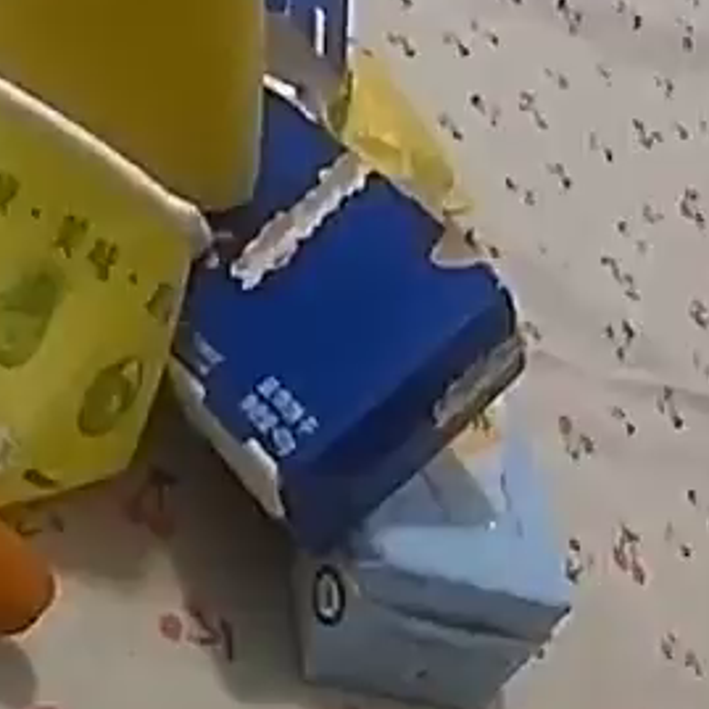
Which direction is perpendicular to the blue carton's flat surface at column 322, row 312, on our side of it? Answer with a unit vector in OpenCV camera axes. x=-0.23, y=-0.62, z=-0.75
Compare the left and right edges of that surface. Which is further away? left
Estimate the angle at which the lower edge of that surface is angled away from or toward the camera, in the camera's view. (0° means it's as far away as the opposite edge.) 41° toward
